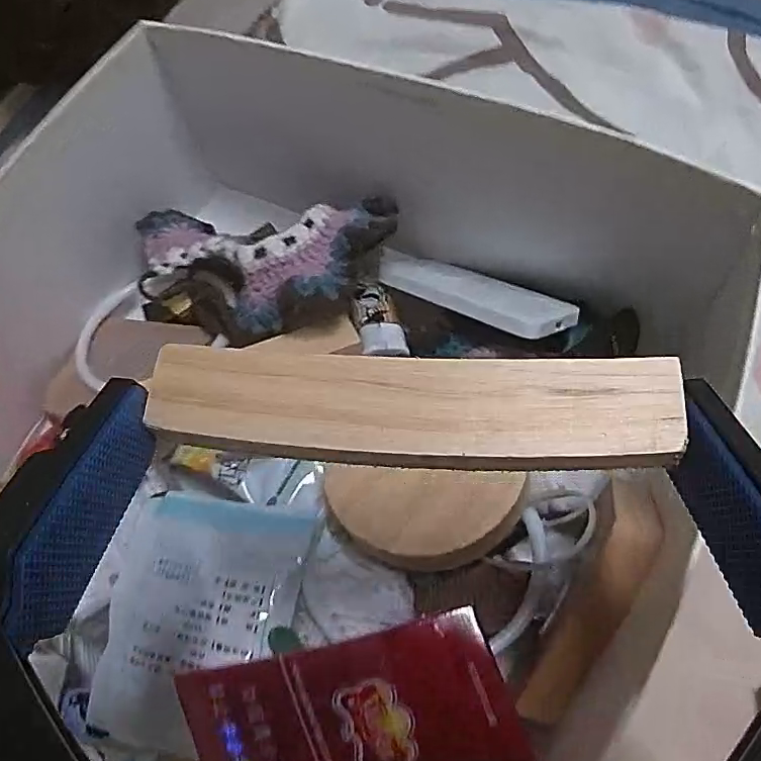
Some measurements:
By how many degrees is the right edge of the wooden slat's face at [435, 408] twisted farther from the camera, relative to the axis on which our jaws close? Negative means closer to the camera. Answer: -4
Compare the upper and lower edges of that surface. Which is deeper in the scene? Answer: The upper edge.
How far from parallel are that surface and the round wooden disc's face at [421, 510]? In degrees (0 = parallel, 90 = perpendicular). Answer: 9 degrees.
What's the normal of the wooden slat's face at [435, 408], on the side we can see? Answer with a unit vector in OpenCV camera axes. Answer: (-0.11, -0.38, -0.92)
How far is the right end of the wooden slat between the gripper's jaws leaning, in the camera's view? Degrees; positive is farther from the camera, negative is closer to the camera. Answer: -6
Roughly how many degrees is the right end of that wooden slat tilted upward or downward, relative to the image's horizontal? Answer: Downward by 3 degrees.
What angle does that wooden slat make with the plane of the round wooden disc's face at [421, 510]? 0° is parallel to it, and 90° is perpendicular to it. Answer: 3 degrees.
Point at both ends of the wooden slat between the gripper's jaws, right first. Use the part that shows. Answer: [685, 413] and [147, 389]
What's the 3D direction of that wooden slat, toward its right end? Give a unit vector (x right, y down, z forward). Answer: (0.99, 0.05, -0.14)
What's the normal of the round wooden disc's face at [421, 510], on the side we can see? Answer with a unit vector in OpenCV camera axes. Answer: (-0.15, -0.51, -0.84)
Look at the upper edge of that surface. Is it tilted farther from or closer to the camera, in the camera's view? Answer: Farther from the camera.
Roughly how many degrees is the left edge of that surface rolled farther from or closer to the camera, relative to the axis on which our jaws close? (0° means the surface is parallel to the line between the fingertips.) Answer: Farther from the camera by 7 degrees.
